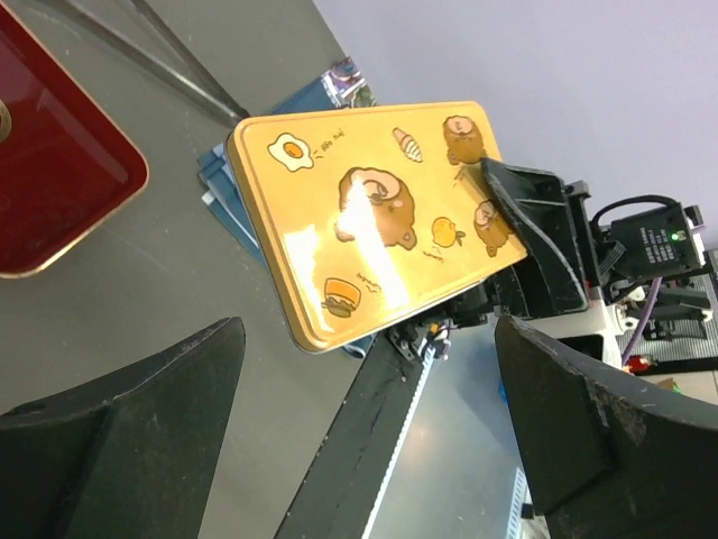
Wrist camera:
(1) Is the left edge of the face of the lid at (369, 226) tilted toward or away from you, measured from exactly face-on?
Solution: toward
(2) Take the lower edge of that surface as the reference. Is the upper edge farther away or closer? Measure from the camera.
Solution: farther away
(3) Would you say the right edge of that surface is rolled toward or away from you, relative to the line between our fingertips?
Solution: away
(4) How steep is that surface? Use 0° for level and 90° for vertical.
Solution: 16 degrees
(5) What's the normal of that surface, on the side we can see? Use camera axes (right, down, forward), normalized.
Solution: (0.53, -0.21, -0.82)
